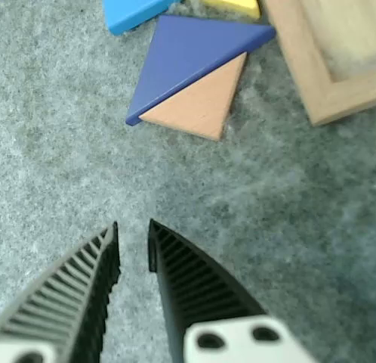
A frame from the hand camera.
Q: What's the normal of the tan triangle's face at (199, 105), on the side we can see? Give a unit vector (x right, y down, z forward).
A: [-0.27, -0.03, -0.96]
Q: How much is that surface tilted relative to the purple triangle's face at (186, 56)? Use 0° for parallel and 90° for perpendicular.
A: 5 deg.
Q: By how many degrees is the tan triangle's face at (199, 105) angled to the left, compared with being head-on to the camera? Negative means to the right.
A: 14
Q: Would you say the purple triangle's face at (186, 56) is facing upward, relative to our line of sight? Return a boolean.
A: True
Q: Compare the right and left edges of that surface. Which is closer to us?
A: Right.
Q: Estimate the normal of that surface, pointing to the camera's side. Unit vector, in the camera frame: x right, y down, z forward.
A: [-0.33, -0.09, -0.94]
